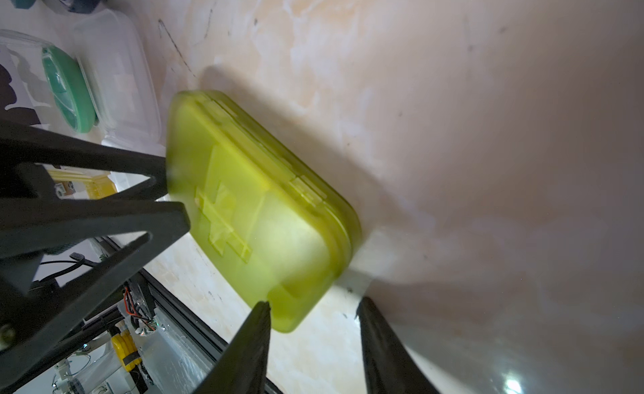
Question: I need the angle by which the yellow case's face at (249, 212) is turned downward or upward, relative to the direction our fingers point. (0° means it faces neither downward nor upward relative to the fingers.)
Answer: 8 deg up.

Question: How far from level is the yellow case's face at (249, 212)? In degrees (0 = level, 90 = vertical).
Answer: 4 deg.

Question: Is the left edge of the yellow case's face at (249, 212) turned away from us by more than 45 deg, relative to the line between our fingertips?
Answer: No.

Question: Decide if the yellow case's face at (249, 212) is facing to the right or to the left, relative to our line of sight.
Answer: Left.

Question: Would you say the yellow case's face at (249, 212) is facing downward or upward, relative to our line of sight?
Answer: Down.

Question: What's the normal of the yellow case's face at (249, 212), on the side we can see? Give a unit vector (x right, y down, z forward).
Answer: x=-0.51, y=0.29, z=-0.81

